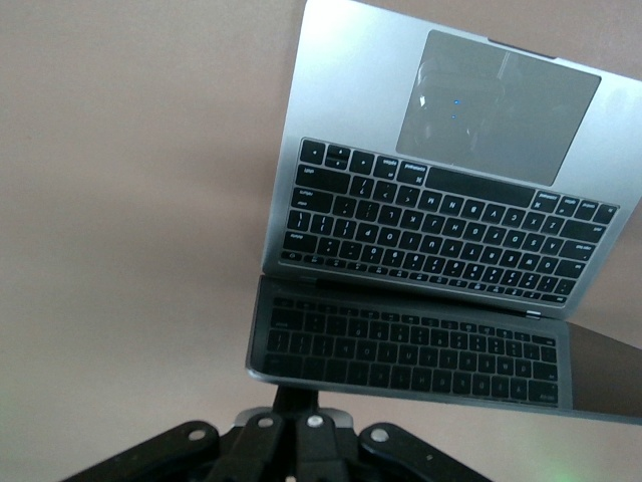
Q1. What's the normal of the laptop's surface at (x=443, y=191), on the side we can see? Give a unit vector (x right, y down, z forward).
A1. x=0.06, y=0.41, z=-0.91

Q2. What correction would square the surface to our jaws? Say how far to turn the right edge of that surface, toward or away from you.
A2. Turn it toward me by 4 degrees

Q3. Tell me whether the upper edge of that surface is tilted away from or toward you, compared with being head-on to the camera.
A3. Toward me

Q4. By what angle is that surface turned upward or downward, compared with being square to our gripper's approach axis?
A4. Downward by 20 degrees

